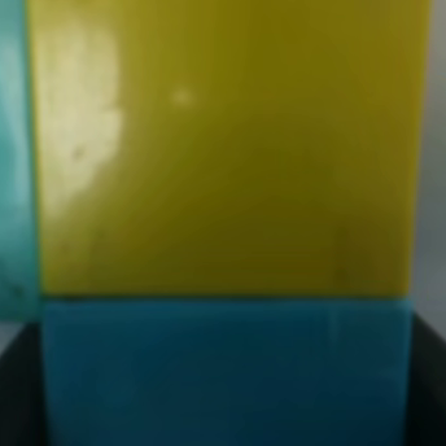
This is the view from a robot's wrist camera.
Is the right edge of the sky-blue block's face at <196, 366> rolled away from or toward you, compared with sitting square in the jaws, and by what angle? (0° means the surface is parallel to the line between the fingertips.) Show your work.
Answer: Normal (right, down, forward): x=0.02, y=0.35, z=-0.94
Line between the fingertips: x=1.00, y=-0.01, z=0.06
Result: 2° toward me
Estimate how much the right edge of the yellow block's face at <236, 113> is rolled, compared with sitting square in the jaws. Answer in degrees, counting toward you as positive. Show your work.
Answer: Normal (right, down, forward): x=0.06, y=0.32, z=-0.95
Line between the fingertips: x=1.00, y=-0.01, z=0.06
Result: 0
